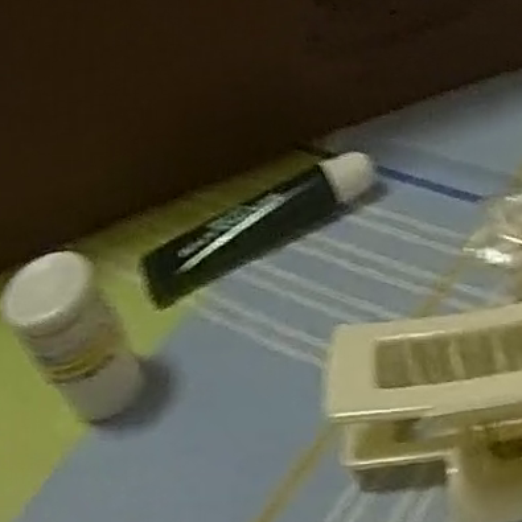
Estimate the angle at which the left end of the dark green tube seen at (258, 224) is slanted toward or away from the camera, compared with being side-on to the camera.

1 degree away

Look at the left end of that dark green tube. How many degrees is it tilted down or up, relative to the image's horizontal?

27 degrees down

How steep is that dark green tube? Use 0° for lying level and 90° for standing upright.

2 degrees

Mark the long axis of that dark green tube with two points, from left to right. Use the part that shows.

(144, 284) and (374, 167)

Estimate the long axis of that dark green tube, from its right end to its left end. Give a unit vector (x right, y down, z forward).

(-0.89, 0.45, 0.03)

